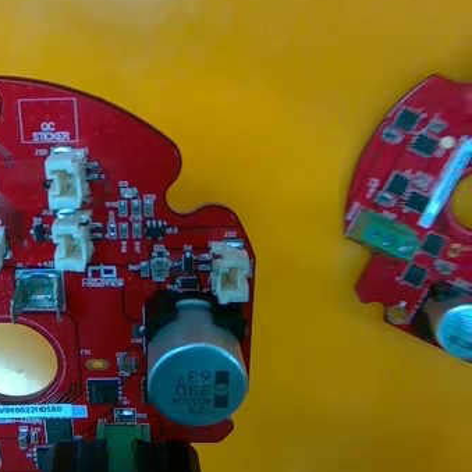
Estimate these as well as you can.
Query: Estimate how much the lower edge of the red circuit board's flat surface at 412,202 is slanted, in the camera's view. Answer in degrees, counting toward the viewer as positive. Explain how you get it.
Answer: Normal (right, down, forward): x=-0.03, y=0.21, z=-0.98
Result: -9
